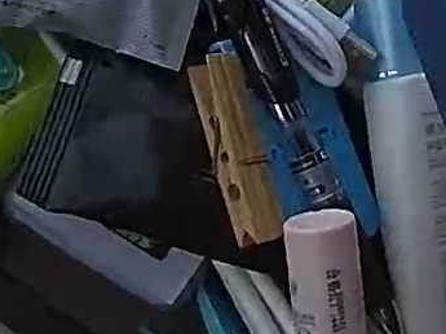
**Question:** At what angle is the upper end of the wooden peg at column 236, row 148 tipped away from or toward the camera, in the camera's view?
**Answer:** 6° away

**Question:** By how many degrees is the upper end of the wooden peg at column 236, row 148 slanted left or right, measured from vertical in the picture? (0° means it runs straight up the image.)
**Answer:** 15° left

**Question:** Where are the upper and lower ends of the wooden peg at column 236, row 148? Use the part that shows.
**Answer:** column 210, row 51 and column 262, row 244

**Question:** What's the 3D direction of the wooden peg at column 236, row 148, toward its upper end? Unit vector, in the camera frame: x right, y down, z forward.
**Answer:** (-0.24, -0.97, 0.09)

